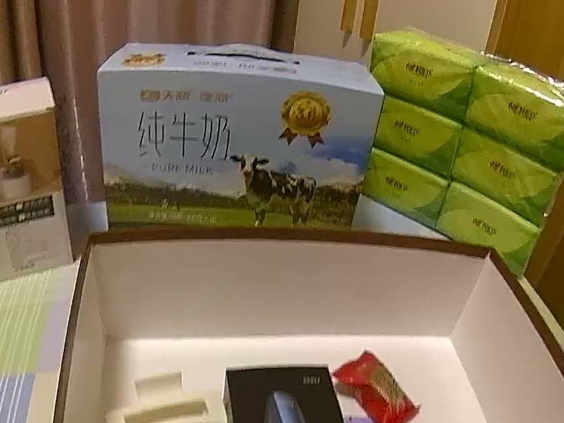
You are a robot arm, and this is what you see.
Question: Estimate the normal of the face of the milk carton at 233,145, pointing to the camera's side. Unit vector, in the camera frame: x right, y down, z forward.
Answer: (0.03, 0.49, -0.87)

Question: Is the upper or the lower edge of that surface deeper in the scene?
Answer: lower

